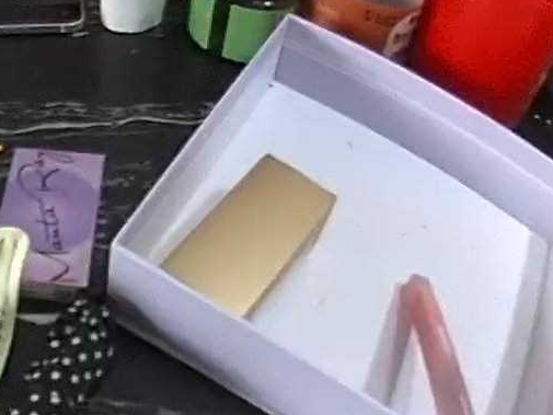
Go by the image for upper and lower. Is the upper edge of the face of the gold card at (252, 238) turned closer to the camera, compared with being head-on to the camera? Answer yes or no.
No.

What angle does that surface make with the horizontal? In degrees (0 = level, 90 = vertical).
1°.

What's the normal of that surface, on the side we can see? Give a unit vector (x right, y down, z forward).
(0.26, -0.62, -0.74)

